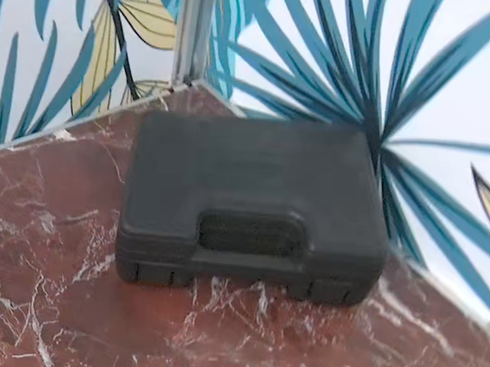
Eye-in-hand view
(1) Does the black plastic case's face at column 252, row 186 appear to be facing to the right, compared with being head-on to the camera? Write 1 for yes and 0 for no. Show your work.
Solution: Normal (right, down, forward): (0.18, -0.80, -0.57)
Result: 1
